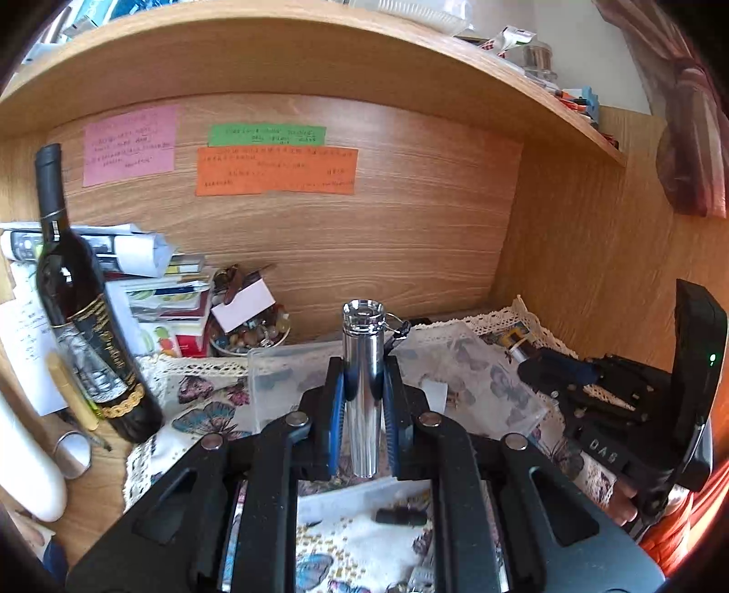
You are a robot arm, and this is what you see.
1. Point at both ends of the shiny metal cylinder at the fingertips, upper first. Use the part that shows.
(363, 299) and (367, 477)
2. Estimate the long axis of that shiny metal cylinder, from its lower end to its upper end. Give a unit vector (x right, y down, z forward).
[-0.02, -0.98, -0.18]
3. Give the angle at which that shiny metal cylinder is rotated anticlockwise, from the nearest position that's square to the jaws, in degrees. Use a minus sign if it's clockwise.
1
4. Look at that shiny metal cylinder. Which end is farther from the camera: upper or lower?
the lower end
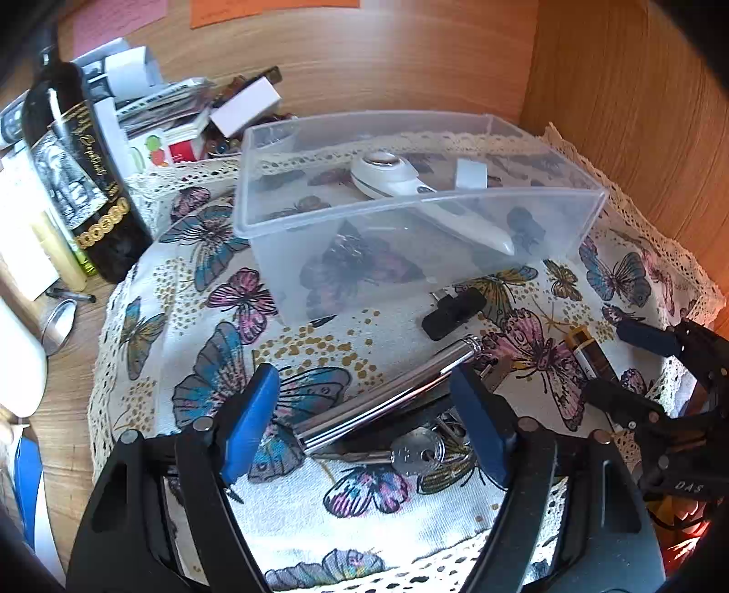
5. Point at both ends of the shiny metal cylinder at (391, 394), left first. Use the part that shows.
(297, 440) and (479, 339)
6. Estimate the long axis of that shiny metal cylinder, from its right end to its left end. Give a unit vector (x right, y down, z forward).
[-0.87, 0.38, -0.31]
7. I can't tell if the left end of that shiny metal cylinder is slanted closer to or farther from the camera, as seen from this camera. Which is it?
closer to the camera
